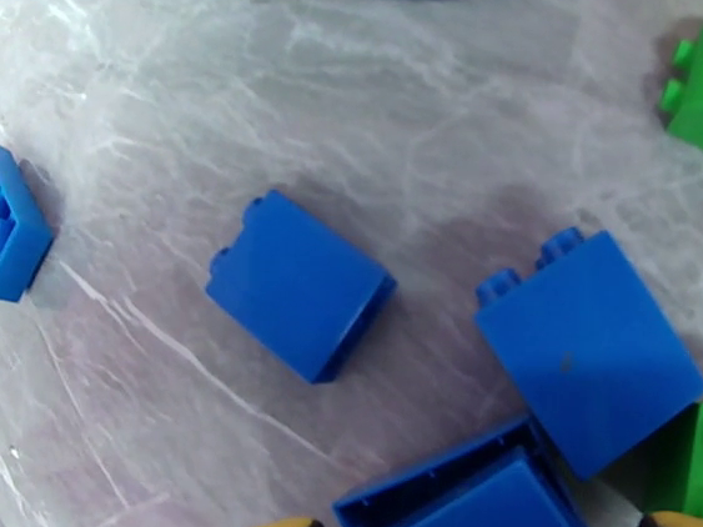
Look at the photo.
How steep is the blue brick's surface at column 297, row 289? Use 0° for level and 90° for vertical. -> 1°.
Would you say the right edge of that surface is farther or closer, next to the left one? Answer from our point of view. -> Closer.
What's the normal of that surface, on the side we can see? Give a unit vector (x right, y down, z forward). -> x=-0.28, y=-0.17, z=-0.95
